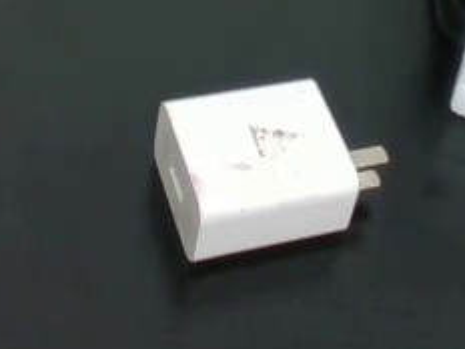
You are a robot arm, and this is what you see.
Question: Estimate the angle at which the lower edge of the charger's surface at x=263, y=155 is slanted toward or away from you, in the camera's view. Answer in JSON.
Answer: {"direction": "toward", "degrees": 38}

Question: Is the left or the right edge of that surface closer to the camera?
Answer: left

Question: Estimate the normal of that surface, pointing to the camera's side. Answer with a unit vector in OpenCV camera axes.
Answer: x=0.11, y=-0.60, z=-0.79

